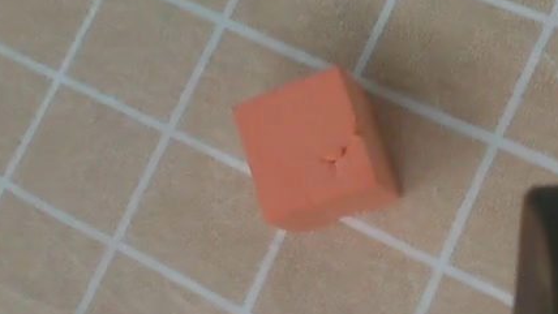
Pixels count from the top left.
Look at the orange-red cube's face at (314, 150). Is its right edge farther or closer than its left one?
Closer
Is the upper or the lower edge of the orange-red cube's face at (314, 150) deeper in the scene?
The upper edge
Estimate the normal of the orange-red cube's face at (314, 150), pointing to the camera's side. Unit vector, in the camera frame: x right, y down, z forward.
[-0.30, -0.13, -0.94]
